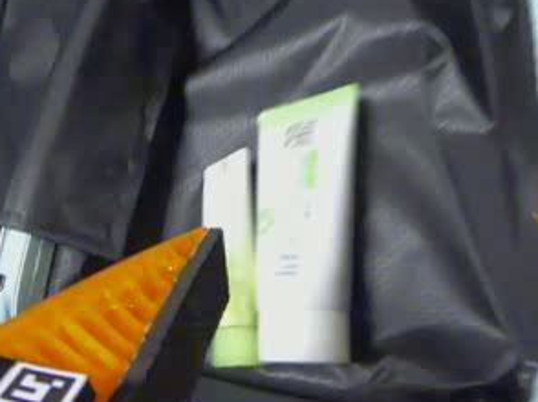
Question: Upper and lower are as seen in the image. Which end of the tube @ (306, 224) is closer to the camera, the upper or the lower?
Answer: The lower end.

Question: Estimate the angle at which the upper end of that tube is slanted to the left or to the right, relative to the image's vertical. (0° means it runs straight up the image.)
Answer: To the right by 1°.

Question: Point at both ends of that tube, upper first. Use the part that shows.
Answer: (310, 82) and (305, 364)

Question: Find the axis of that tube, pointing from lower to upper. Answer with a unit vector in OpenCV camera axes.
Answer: x=0.05, y=-0.97, z=0.25

